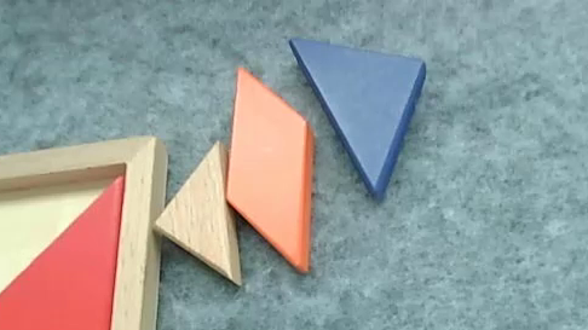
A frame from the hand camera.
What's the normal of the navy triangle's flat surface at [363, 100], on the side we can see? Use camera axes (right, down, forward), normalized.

x=-0.26, y=-0.49, z=-0.83

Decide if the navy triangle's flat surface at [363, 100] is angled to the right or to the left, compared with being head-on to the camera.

To the left

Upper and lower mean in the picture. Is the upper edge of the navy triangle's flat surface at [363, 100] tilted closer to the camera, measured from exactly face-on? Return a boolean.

False

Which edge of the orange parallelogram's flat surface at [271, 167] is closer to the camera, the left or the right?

The right edge

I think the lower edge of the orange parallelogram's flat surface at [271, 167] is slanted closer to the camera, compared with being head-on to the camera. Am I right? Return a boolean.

True

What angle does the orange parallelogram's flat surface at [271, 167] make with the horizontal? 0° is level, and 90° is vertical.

1°

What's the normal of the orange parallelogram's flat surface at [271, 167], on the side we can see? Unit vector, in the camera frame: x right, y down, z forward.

x=-0.27, y=-0.49, z=-0.83

